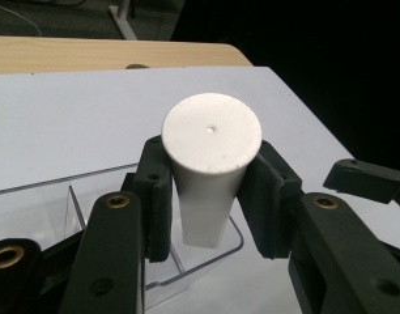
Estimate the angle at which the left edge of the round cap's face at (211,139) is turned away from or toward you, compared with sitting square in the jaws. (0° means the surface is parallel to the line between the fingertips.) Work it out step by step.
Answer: Normal (right, down, forward): x=0.01, y=-0.51, z=-0.86
Line between the fingertips: x=1.00, y=0.00, z=0.05
Result: Away from me by 2 degrees.
